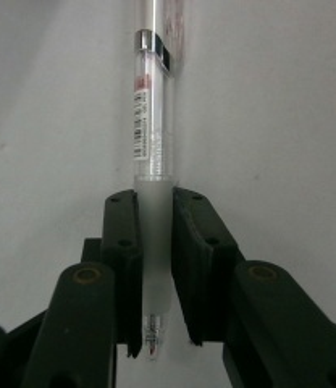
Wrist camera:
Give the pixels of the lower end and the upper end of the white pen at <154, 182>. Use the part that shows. <157, 358> and <151, 0>
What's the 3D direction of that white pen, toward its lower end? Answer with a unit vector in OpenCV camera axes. [0.01, 0.99, 0.10]
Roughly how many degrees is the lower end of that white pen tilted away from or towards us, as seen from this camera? 5° away from us.
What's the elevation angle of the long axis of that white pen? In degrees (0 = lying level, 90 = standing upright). 6°.
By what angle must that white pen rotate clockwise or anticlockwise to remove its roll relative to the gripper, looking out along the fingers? Turn it 1° clockwise.
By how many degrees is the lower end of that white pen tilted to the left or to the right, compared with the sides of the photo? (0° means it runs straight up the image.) 1° to the right.
